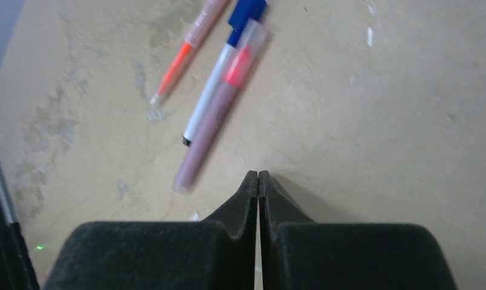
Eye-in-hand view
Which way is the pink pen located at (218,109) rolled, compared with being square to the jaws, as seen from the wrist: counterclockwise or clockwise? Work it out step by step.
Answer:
Ends: upper (260,24); lower (178,191)
Axis, lower to upper (right, down, forward): x=0.45, y=-0.85, z=-0.25
Fingers: x=0.04, y=-0.77, z=0.63
Result: Clockwise.
